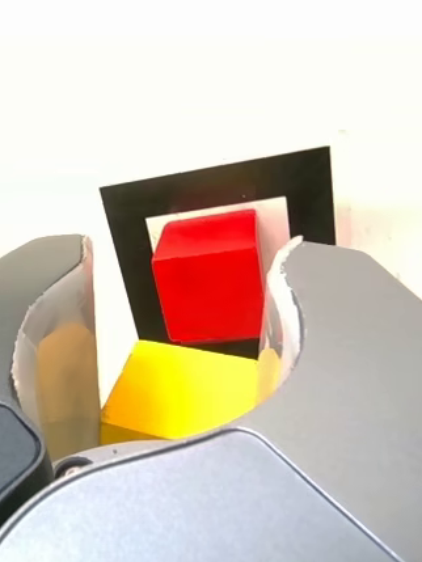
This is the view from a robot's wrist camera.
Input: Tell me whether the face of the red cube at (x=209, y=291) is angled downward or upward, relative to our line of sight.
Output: Down.
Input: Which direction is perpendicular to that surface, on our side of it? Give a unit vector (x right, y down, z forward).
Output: (-0.03, 0.48, -0.87)
